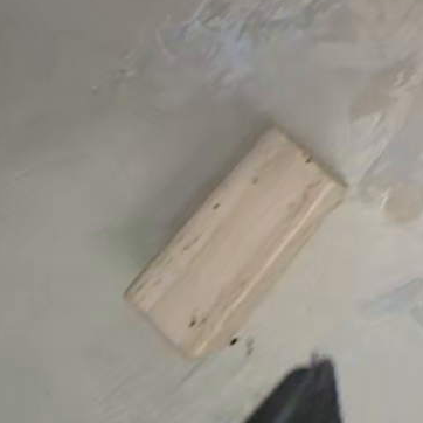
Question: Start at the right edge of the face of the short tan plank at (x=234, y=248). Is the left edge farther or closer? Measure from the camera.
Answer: Farther

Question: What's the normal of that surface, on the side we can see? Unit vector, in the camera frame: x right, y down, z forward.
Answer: x=-0.26, y=-0.05, z=-0.97

